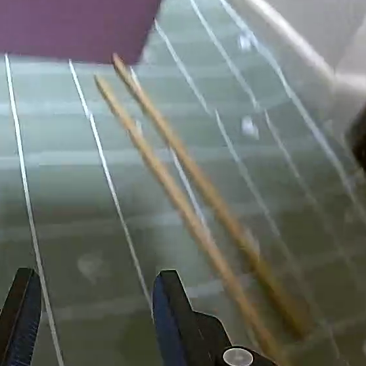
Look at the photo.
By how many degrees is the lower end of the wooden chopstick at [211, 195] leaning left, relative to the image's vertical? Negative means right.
-35
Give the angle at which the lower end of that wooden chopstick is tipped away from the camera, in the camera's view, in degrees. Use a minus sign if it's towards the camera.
-26
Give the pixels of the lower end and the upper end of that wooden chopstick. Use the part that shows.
[303, 337] and [110, 58]
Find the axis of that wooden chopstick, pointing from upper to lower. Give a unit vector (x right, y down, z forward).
x=0.51, y=0.75, z=-0.43
